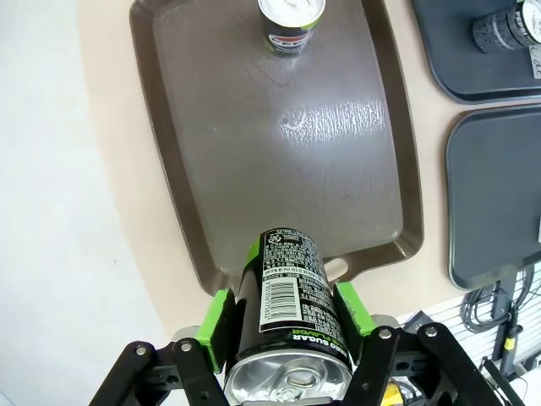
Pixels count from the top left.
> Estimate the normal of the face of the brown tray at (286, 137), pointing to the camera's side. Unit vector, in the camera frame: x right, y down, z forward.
[0.00, 0.27, -0.96]
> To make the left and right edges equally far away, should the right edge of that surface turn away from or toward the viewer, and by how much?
Turn it 3 degrees toward the viewer.
